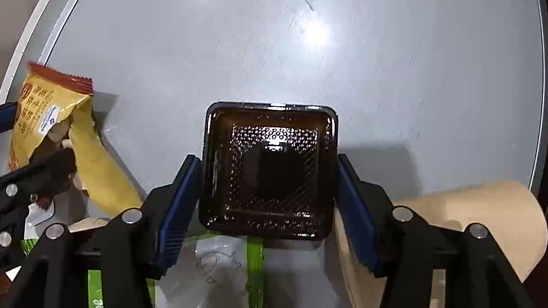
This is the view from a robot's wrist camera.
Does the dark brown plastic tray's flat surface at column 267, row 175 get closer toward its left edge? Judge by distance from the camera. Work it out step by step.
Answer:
Normal (right, down, forward): (-0.12, -0.03, -0.99)
Result: Nope
